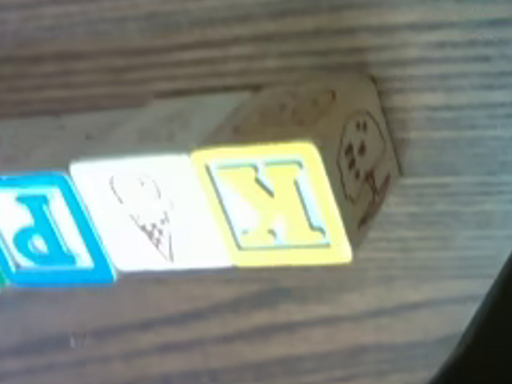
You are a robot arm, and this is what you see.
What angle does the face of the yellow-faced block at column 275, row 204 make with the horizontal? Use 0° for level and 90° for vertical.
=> 1 deg
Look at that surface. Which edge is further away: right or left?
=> the left edge
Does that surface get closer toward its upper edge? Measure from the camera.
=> yes
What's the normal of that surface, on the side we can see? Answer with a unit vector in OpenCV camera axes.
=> x=-0.48, y=0.55, z=-0.69
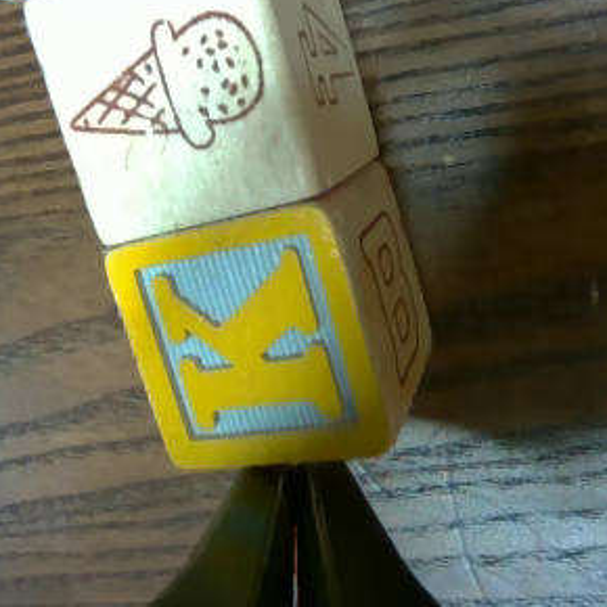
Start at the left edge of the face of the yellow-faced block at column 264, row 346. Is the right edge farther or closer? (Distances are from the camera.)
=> closer
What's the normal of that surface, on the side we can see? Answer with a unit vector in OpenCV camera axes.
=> x=-0.25, y=0.31, z=-0.92
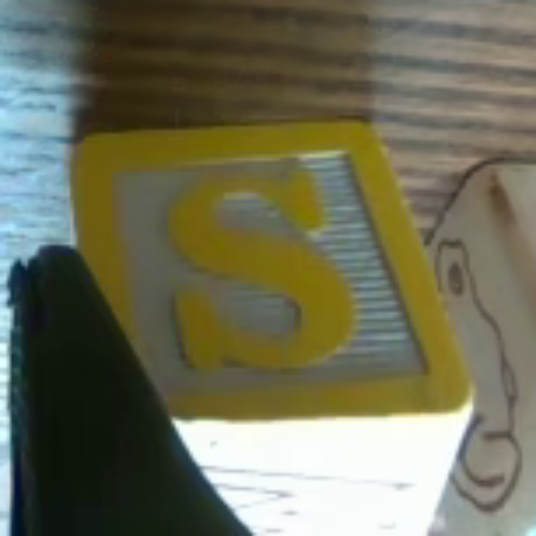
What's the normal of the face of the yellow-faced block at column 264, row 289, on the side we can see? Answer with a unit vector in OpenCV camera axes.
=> x=0.11, y=-0.58, z=-0.81
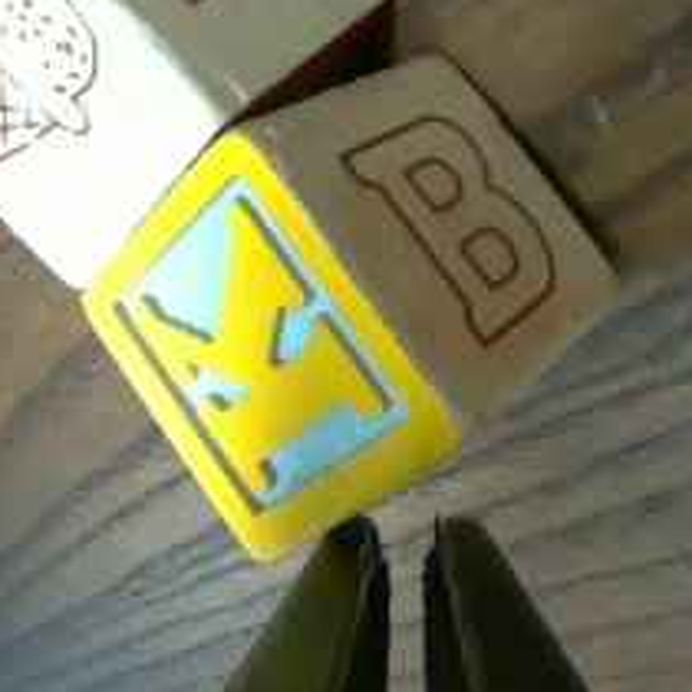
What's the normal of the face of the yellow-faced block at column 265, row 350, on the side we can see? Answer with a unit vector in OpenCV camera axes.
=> x=-0.52, y=0.44, z=-0.74
